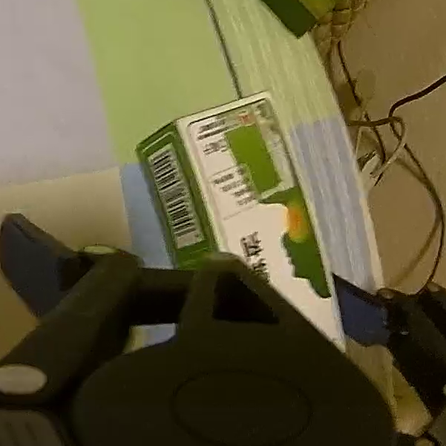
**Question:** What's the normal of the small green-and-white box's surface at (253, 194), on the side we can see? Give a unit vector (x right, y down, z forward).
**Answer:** [0.59, -0.21, -0.78]

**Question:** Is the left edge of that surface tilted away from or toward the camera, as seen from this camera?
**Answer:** toward

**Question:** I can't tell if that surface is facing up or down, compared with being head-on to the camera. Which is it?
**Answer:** up

